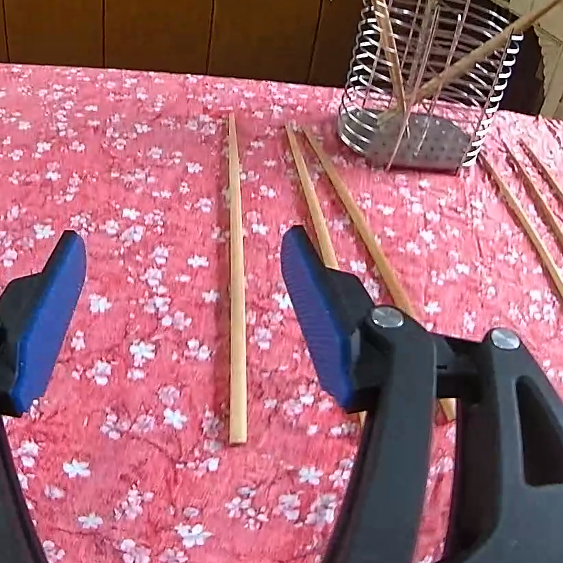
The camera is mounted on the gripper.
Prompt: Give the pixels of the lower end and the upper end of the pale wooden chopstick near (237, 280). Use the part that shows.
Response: (237, 444) and (231, 113)

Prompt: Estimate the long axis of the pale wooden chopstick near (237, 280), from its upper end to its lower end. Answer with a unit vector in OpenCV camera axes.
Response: [0.10, 0.79, -0.61]

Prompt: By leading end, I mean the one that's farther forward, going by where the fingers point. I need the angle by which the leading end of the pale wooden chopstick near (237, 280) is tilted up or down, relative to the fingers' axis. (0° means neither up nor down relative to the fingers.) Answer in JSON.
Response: {"direction": "up", "degrees": 16}

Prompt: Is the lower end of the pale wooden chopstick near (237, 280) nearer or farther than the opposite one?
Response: Nearer

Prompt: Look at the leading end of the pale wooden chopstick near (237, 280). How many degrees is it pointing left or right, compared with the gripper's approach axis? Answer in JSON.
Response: {"direction": "right", "degrees": 5}

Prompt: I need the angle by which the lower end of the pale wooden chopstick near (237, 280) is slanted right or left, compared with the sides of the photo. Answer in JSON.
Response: {"direction": "right", "degrees": 1}

